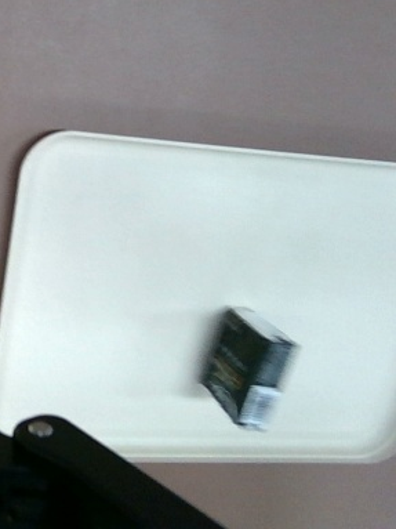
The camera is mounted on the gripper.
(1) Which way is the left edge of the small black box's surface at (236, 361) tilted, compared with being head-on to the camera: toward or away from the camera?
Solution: away from the camera
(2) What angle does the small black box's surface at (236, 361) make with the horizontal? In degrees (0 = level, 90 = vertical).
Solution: 88°
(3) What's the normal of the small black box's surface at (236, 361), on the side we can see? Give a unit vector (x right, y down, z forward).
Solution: x=-0.82, y=-0.18, z=-0.55
